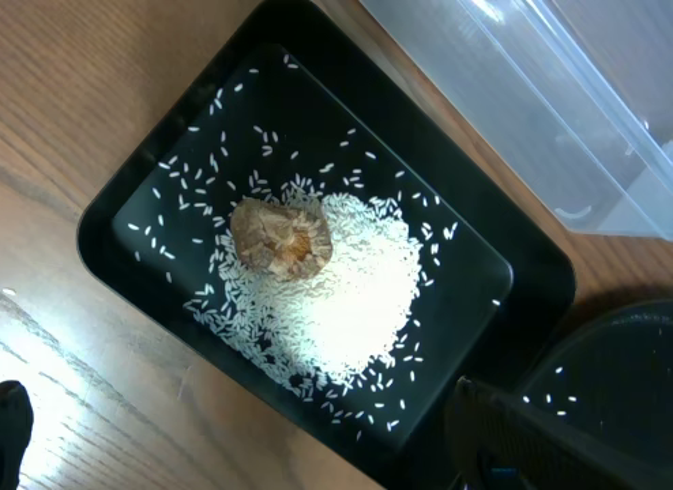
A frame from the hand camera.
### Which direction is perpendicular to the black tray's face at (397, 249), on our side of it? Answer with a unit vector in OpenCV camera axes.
(0.42, 0.04, -0.91)

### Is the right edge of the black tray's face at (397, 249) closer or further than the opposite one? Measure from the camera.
further

